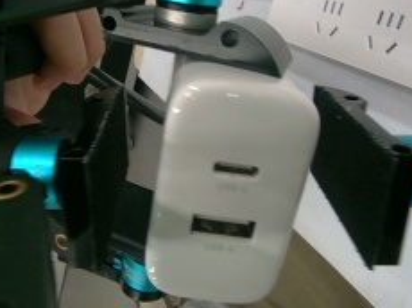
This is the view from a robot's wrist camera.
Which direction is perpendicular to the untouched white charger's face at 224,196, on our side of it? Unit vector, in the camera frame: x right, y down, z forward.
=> x=-0.01, y=0.46, z=-0.89
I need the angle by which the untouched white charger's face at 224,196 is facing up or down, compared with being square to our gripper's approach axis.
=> 0 degrees
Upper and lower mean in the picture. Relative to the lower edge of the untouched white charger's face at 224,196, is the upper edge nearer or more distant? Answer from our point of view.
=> nearer
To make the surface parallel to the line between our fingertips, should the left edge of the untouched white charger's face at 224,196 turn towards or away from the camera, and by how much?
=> turn it 5 degrees towards the camera
